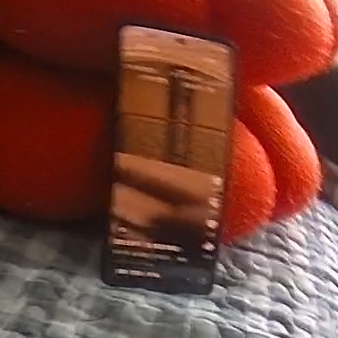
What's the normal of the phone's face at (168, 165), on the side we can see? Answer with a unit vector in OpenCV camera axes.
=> (0.34, 0.07, -0.94)
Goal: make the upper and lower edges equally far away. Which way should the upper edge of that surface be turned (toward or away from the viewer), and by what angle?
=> Turn it away from the viewer by 4°.
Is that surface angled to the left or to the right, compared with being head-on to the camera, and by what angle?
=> Right by 20°.
